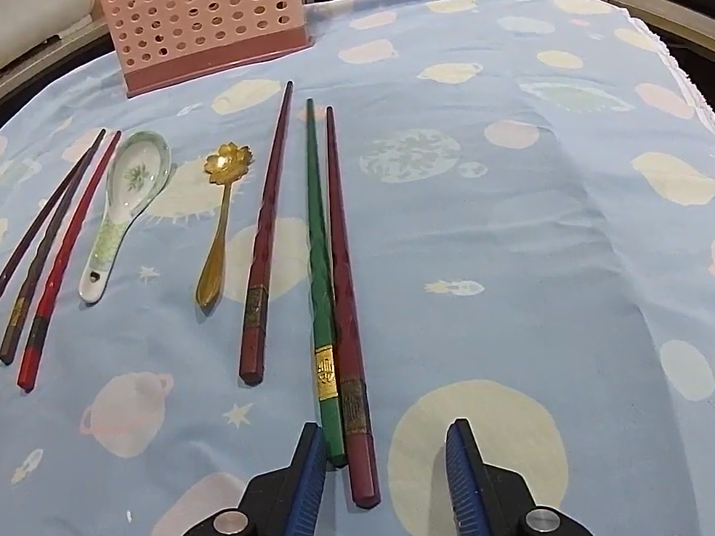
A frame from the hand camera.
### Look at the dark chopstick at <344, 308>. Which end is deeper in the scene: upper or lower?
The upper end

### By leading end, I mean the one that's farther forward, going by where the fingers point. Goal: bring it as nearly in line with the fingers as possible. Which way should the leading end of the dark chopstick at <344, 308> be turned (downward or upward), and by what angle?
Turn it 37 deg downward

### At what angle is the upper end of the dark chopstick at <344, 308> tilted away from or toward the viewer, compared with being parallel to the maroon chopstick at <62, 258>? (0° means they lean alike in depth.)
1 deg away from the viewer

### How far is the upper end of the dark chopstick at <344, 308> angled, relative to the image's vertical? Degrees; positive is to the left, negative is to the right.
5

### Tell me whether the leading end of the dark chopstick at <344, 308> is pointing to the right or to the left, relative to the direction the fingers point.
To the left

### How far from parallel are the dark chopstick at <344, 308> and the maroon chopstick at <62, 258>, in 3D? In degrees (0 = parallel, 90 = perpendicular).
6 deg

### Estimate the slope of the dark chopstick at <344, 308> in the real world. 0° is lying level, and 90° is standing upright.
1 deg

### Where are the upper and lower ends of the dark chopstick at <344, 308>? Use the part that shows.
<329, 107> and <366, 509>

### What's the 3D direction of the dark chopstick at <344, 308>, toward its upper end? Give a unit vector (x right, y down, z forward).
(-0.09, -0.69, 0.72)

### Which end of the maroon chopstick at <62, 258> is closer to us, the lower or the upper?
The lower end

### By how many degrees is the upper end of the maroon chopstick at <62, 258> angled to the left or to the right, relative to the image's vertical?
20 deg to the right

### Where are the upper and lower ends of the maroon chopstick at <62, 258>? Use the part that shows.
<119, 131> and <23, 390>

